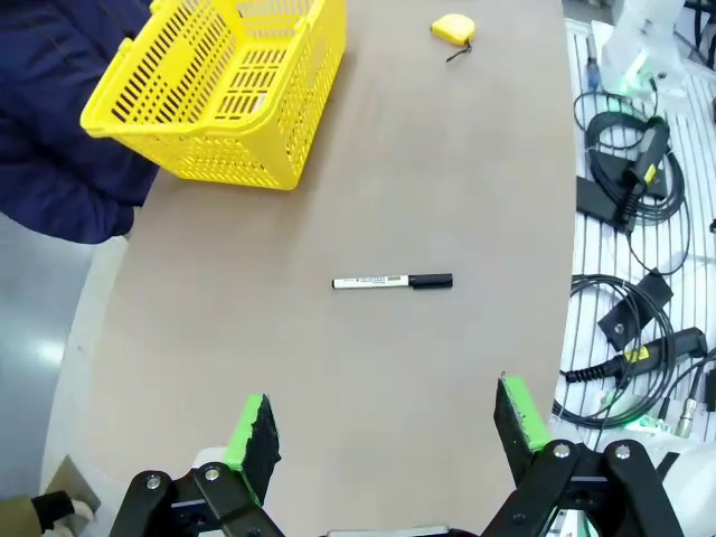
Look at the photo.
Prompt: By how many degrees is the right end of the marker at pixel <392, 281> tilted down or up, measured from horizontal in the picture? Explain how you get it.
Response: Ends: right <452, 280>; left <332, 283>
Result: 1° up

